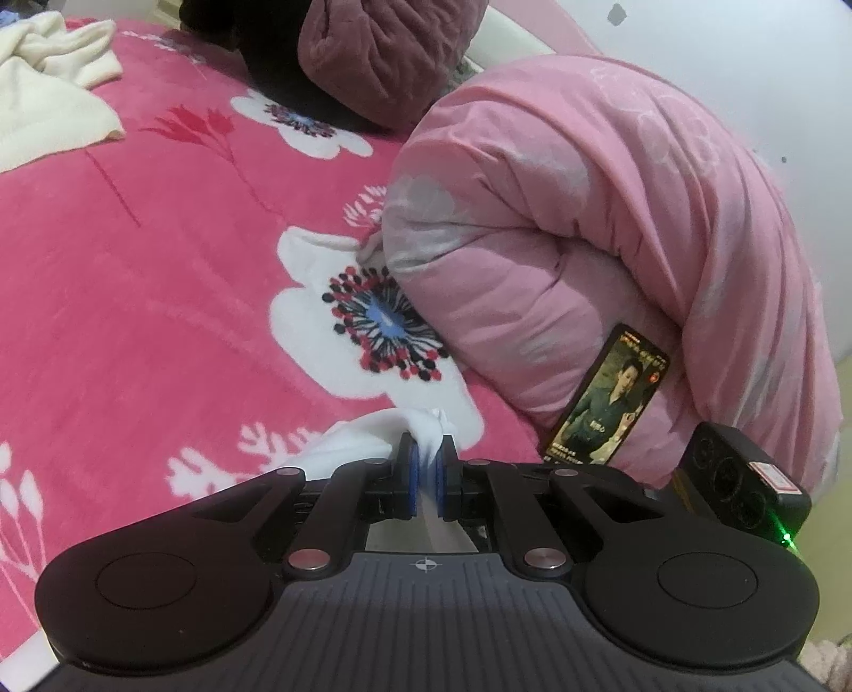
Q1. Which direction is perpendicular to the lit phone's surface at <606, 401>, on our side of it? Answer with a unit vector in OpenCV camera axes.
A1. x=-0.01, y=0.20, z=-0.98

